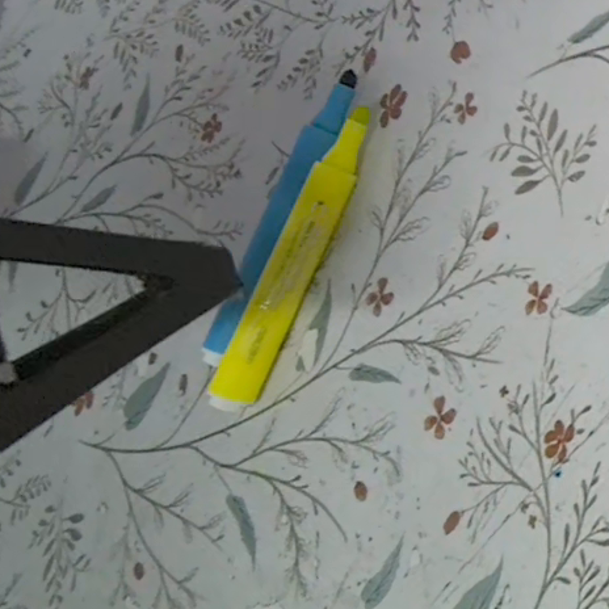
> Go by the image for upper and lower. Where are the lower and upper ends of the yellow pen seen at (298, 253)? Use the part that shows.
(225, 408) and (367, 109)
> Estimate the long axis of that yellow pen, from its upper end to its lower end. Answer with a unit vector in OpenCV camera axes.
(-0.36, 0.92, 0.15)
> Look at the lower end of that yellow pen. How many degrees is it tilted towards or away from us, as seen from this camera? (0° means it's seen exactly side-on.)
6 deg away from us.
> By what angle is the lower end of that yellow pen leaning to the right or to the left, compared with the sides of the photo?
25 deg to the left.
